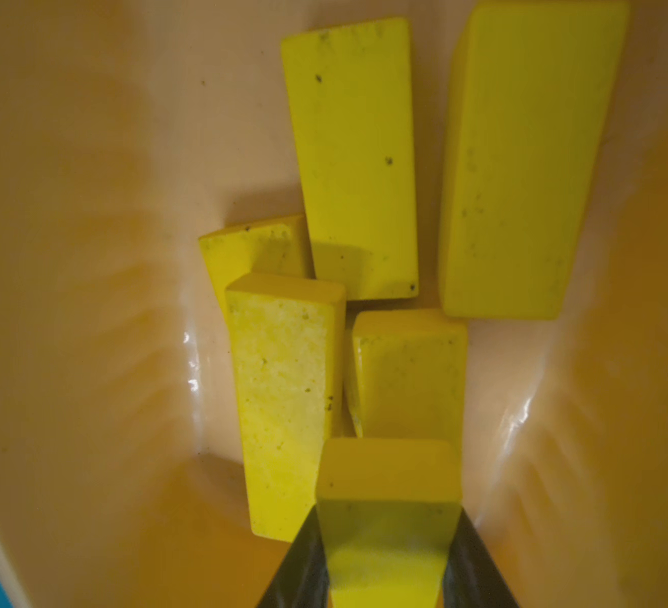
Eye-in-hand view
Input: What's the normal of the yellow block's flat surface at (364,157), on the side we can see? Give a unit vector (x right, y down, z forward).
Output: [-0.22, 0.37, -0.90]
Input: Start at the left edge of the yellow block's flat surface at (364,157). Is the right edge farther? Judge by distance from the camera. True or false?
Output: false
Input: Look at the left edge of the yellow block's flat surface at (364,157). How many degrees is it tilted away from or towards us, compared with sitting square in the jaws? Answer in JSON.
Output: {"direction": "away", "degrees": 4}
